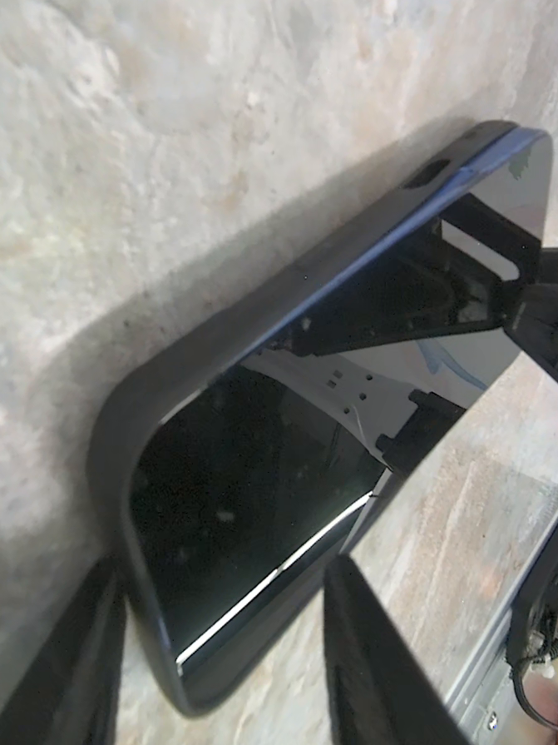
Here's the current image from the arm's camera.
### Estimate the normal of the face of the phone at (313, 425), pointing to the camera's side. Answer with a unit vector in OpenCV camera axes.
(0.73, 0.32, -0.61)

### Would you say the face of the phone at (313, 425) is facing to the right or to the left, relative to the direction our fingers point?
right

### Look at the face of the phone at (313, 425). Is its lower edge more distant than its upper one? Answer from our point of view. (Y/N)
Y

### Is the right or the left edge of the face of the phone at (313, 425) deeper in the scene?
right

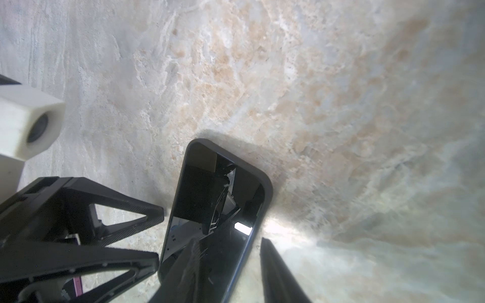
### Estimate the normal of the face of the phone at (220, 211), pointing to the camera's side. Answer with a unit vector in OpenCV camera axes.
(-0.37, 0.09, -0.93)

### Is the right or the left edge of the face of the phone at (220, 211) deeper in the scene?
left

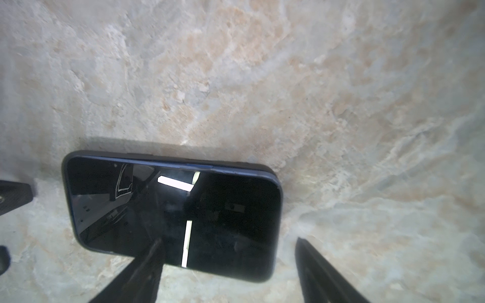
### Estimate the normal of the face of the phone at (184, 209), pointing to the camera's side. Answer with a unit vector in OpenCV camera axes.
(-0.06, 0.27, -0.96)

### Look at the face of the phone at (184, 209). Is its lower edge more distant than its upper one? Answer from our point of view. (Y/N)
Y

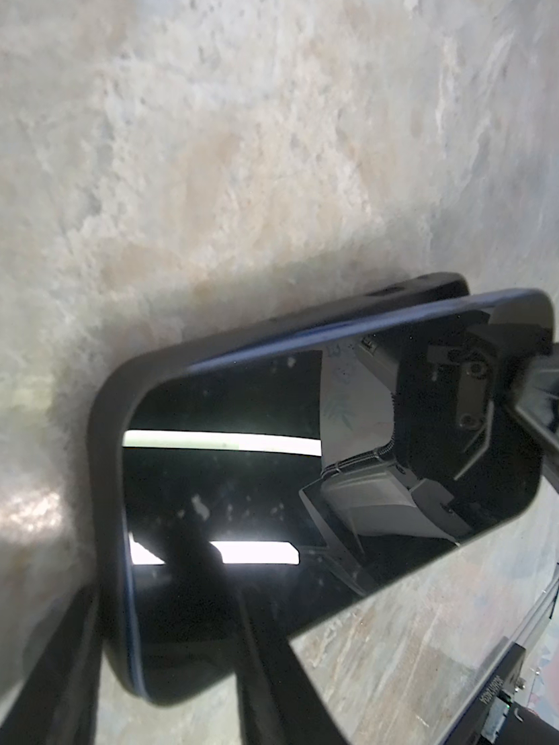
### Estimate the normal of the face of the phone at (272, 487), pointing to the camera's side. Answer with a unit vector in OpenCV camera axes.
(0.68, 0.20, -0.71)

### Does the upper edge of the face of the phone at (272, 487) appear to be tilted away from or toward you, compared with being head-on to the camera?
toward

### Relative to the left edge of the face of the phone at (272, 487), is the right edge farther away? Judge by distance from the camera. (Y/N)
Y

